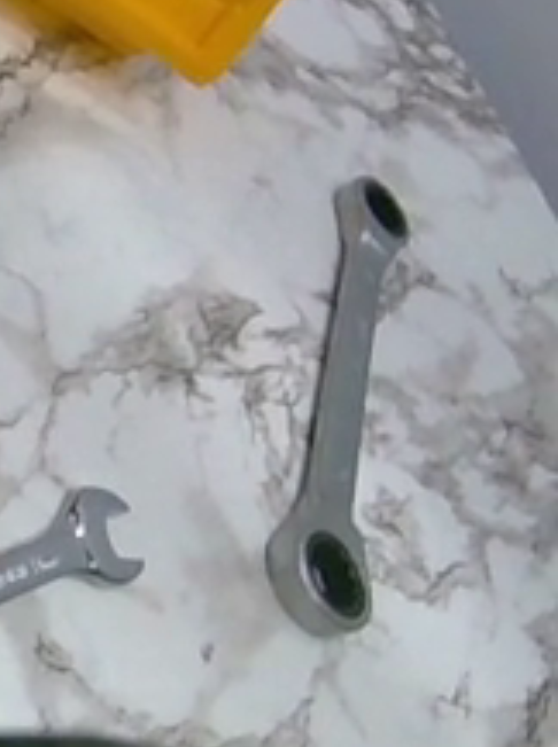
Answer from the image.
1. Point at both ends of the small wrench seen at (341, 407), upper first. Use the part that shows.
(376, 180) and (304, 632)
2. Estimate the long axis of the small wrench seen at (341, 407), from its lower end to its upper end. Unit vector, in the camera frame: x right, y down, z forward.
(0.12, -0.63, 0.76)
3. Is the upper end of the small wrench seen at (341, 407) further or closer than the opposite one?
further
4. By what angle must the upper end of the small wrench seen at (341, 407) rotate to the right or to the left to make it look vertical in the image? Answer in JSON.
{"turn": "left", "degrees": 9}
